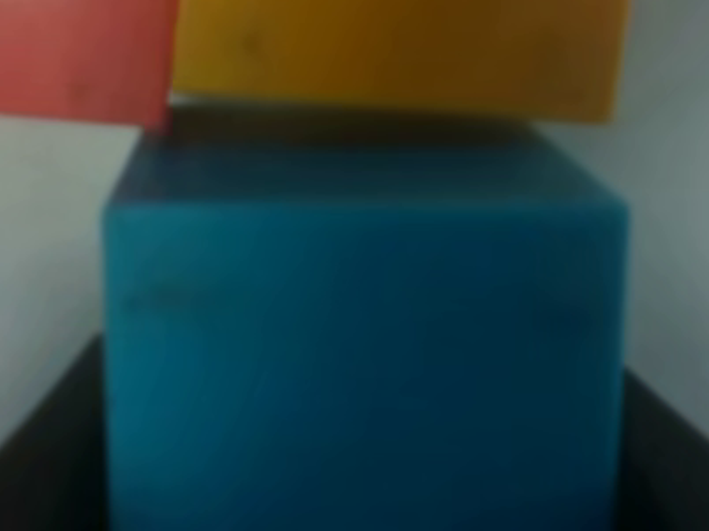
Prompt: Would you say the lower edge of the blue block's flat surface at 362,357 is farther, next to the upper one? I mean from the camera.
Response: yes

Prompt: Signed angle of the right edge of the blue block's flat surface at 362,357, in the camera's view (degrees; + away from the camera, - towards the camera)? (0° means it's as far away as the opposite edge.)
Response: 8

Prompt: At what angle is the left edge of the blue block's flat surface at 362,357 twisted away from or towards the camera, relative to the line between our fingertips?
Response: 3° towards

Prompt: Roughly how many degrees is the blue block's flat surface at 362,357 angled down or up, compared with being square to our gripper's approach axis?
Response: 12° up

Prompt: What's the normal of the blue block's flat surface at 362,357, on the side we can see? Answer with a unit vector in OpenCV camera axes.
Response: [0.12, 0.32, -0.94]

